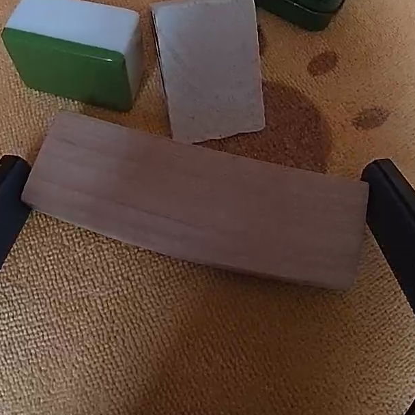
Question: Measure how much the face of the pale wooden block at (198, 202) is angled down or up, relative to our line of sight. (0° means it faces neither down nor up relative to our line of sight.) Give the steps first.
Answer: Normal (right, down, forward): x=0.03, y=-0.17, z=-0.99
Result: 10 degrees up

